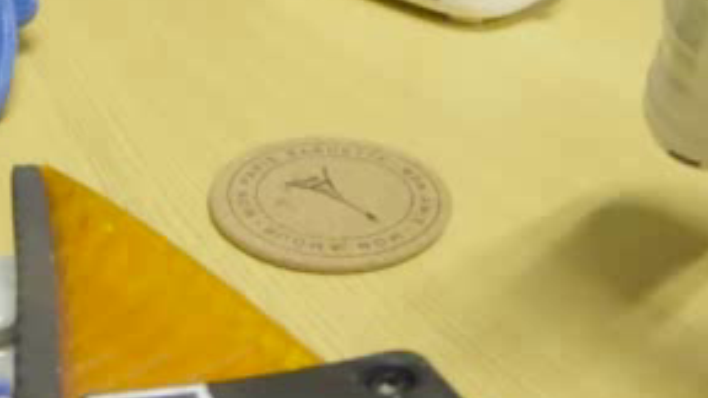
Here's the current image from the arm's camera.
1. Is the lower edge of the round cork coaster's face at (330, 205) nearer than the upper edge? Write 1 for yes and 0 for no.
1
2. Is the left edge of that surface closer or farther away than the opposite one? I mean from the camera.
closer
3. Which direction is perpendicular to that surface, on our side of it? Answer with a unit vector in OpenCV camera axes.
x=0.16, y=-0.78, z=-0.60
